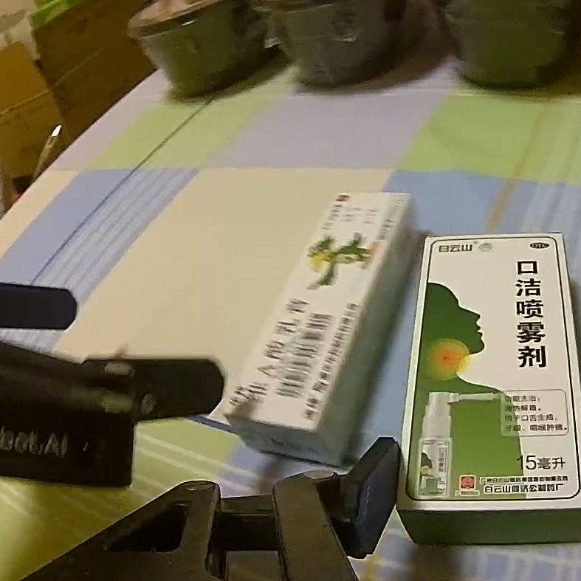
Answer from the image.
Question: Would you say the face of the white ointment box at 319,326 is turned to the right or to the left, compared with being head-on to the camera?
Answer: Left

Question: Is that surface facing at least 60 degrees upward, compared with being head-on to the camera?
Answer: No

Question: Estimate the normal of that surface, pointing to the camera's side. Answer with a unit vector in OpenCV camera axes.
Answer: (-0.33, -0.69, -0.65)

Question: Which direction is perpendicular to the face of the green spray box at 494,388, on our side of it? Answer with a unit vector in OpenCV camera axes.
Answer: (-0.33, -0.68, -0.66)

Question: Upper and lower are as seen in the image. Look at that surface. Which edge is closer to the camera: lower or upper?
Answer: Lower

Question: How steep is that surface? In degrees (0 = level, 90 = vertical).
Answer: 1 degree

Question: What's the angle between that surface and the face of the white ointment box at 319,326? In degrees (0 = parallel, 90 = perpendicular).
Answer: 1 degree

